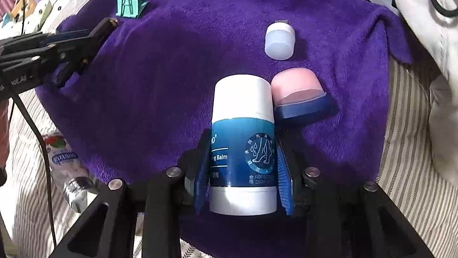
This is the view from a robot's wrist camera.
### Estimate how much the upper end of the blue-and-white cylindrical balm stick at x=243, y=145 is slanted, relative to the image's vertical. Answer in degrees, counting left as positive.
2

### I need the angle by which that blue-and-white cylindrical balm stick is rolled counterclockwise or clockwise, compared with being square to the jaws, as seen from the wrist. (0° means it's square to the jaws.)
Counterclockwise by 2 degrees

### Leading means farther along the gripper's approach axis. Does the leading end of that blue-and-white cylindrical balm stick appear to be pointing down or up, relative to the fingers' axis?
Up

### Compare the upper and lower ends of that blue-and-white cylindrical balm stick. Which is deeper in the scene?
The upper end

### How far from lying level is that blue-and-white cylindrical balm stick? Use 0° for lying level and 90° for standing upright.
1 degree

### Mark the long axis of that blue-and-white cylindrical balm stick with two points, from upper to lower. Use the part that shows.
x=241, y=74 and x=245, y=215

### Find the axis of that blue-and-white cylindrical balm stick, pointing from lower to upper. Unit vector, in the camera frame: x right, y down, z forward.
[0.00, -0.96, 0.27]

